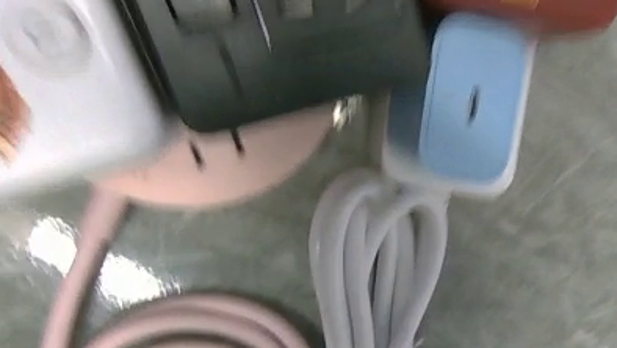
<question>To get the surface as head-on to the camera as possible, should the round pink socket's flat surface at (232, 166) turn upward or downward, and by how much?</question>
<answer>Turn it up by 6°</answer>
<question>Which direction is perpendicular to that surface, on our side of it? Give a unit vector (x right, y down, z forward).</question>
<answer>[0.01, 0.10, -0.99]</answer>
